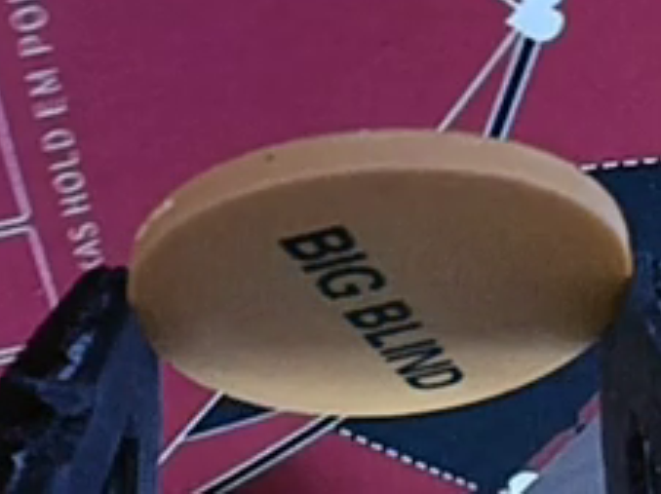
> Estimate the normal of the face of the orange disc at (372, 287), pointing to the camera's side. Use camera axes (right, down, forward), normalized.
x=0.03, y=0.81, z=-0.58
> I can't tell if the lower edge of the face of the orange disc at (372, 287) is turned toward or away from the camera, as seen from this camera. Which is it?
Away from the camera.
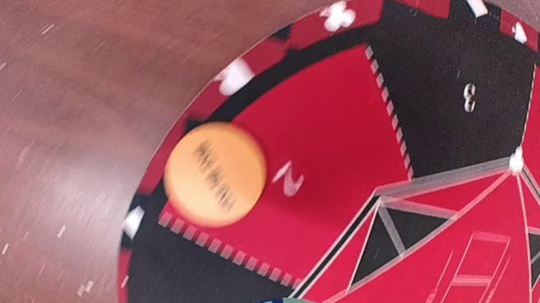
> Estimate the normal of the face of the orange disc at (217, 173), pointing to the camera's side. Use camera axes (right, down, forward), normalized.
x=0.06, y=0.16, z=-0.99
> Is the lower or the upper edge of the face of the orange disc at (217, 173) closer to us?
The upper edge.
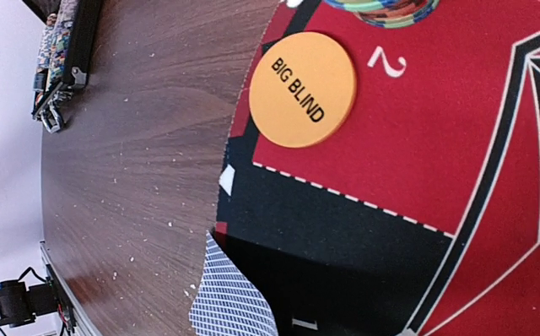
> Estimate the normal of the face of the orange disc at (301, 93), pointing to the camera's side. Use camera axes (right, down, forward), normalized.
x=-0.57, y=0.00, z=-0.82
